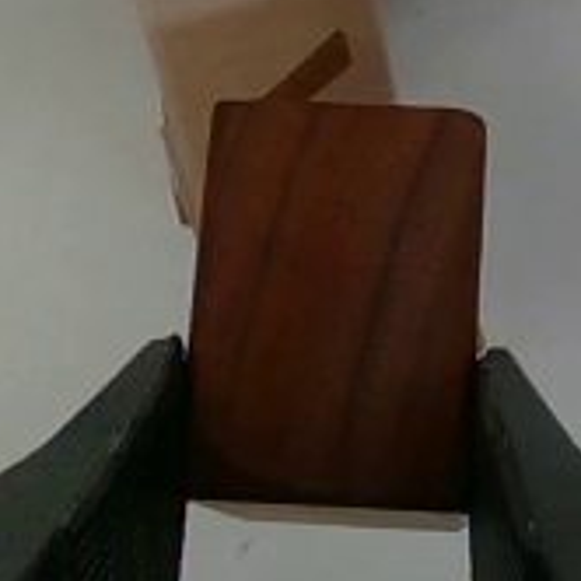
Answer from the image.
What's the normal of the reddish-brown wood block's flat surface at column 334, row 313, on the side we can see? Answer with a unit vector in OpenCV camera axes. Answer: x=0.02, y=-0.19, z=-0.98
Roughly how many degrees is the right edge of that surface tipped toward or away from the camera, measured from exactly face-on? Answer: 3° away from the camera
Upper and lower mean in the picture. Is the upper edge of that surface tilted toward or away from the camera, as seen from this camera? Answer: away from the camera
